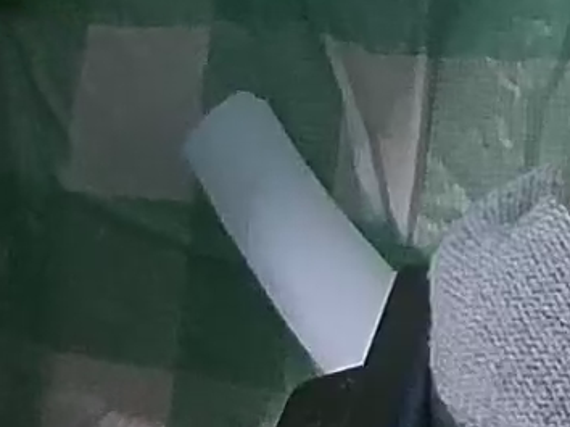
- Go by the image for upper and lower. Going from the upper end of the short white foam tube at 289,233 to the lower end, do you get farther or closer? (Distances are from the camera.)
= closer
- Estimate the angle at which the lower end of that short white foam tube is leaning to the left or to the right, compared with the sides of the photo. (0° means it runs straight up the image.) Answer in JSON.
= {"direction": "right", "degrees": 31}
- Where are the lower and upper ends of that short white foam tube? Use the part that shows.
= 368,359 and 214,104
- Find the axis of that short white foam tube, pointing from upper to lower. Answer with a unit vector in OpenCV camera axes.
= (0.43, 0.71, -0.56)
